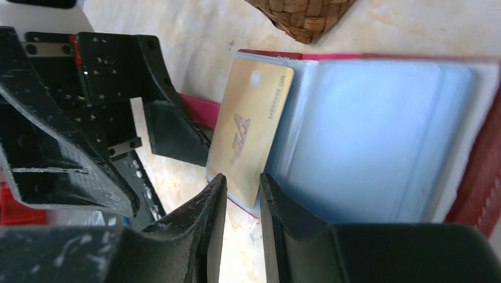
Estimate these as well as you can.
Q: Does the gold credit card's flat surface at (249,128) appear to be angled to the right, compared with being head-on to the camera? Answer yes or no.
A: no
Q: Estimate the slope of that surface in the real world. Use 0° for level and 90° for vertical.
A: 3 deg
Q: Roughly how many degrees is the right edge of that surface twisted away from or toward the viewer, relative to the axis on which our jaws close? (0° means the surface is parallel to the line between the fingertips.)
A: 46 deg toward
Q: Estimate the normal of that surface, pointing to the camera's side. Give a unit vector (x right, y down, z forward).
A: (-0.72, -0.02, -0.70)
